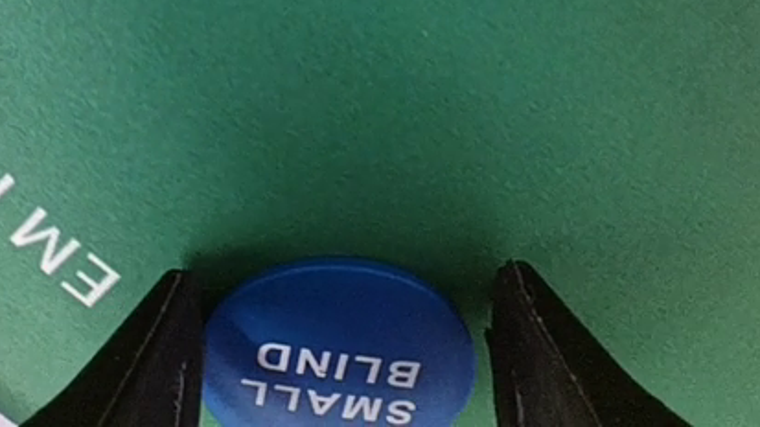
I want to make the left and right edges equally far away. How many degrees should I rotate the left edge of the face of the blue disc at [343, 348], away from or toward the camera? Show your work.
Normal (right, down, forward): (0.06, 0.20, -0.98)
Result: 0°

